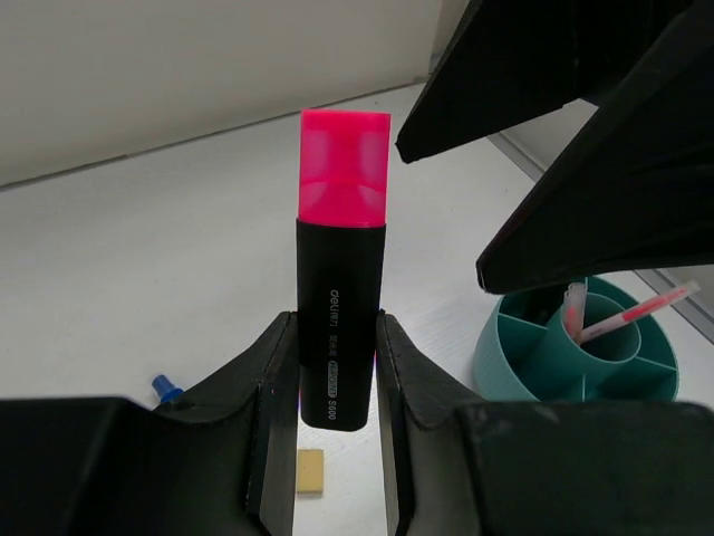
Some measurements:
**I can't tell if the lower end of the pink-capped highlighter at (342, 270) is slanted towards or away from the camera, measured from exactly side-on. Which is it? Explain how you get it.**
Ends: lower (329, 429); upper (355, 111)
Axis, upper to lower (right, down, forward): [-0.09, 0.95, 0.29]
Result: Away.

